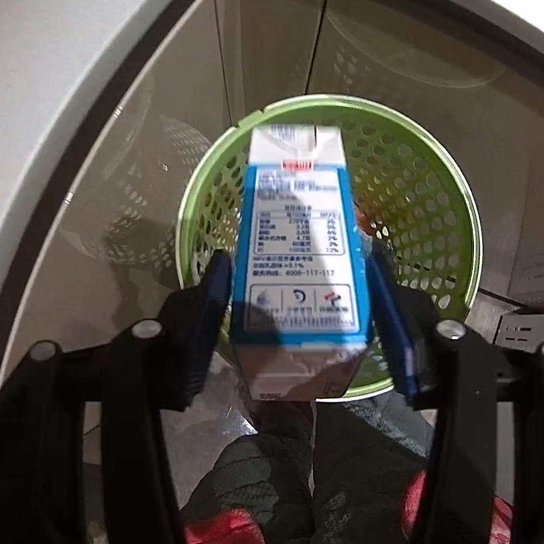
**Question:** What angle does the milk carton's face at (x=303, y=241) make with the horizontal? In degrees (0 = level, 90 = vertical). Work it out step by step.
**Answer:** Normal (right, down, forward): (-0.02, -0.57, -0.82)
Up: (0.02, -0.06, -1.00)
Result: 31°

